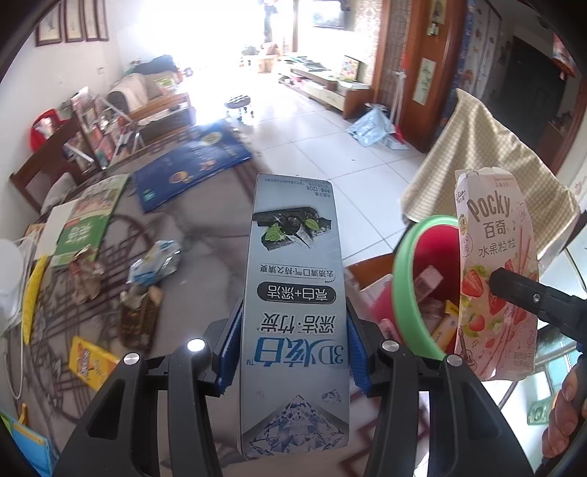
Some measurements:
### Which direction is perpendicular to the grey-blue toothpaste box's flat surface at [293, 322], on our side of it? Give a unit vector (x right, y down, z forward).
(0.18, -0.52, -0.84)

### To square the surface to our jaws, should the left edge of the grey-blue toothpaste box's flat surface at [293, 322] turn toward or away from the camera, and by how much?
Turn it away from the camera by 10 degrees.

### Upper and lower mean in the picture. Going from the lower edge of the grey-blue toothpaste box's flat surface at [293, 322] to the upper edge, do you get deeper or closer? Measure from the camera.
Deeper.

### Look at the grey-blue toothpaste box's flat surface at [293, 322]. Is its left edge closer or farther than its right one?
Closer.

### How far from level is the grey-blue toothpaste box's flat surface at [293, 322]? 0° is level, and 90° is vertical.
11 degrees.

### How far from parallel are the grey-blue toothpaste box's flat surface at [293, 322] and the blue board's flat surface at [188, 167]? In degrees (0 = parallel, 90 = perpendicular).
11 degrees.

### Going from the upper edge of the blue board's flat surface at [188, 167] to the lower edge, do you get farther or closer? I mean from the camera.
Closer.

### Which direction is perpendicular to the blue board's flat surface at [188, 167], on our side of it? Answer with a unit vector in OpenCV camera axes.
(0.01, -0.57, -0.82)

